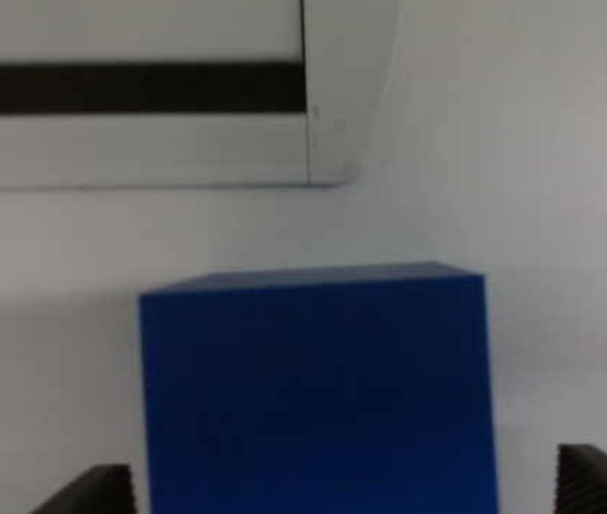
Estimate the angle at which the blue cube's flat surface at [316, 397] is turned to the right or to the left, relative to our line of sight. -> 3° left
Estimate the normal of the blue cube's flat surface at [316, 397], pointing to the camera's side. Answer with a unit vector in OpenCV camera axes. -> (-0.06, 0.05, -1.00)
